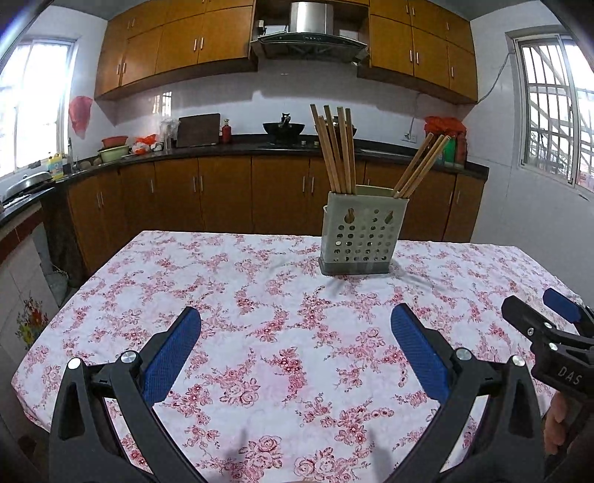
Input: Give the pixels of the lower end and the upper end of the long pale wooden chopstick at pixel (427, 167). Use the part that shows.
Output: (404, 199) and (448, 135)
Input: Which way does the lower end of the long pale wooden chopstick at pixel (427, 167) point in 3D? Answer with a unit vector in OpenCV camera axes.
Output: (-0.31, 0.64, 0.70)
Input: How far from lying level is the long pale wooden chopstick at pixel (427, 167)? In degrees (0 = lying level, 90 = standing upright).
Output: 64 degrees
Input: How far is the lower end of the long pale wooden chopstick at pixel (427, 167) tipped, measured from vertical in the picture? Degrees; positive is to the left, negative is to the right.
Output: 34
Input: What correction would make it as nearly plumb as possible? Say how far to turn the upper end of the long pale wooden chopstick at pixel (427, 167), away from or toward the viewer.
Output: turn it away from the viewer by 10 degrees
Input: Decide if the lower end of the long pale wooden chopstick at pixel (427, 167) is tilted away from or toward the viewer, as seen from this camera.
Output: away from the viewer
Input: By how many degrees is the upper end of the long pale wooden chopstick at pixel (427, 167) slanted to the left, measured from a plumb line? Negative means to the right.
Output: -25
